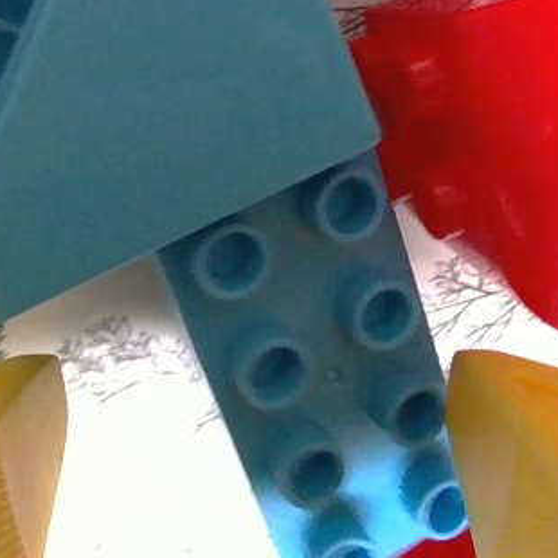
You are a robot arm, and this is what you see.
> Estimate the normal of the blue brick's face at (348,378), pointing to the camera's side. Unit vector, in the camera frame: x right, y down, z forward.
x=0.27, y=0.42, z=-0.87
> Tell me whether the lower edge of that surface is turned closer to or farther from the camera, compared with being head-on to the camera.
Farther
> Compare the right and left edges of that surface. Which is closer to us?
Left
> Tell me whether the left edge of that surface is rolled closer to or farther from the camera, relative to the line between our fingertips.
Closer
